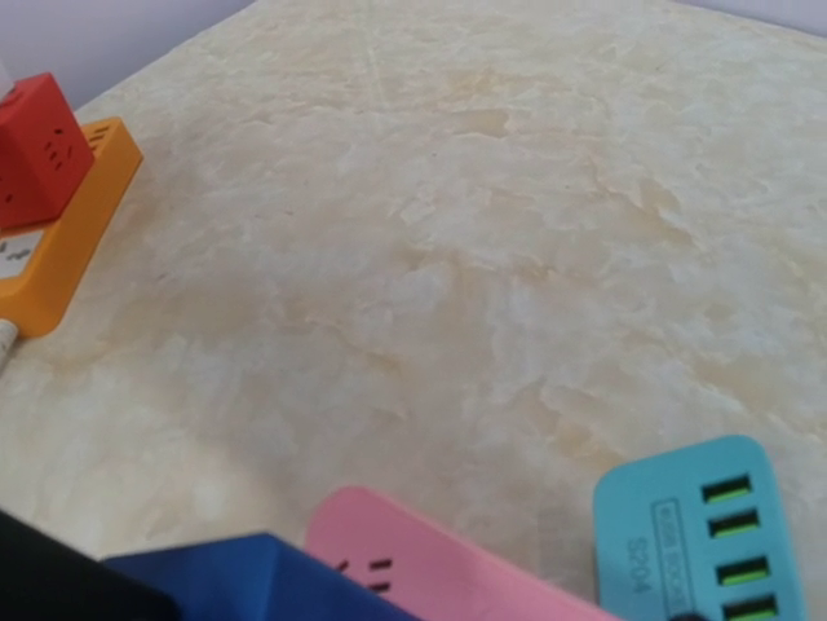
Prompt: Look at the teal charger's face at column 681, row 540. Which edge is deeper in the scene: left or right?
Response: Left

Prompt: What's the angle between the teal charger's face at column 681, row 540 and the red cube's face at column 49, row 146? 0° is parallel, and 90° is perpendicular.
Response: 71 deg

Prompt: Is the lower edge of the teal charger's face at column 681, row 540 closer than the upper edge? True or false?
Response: True

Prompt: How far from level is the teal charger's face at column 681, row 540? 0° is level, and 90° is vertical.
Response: 20 deg

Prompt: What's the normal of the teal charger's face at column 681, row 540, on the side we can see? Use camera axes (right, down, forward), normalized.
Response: [-0.49, -0.47, -0.74]

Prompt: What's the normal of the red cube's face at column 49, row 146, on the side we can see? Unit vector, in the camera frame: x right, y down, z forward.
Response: [0.99, -0.09, -0.15]

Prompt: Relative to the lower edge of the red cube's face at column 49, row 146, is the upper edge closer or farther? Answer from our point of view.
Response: Farther

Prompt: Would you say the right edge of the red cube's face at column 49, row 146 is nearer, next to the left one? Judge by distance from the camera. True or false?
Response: False

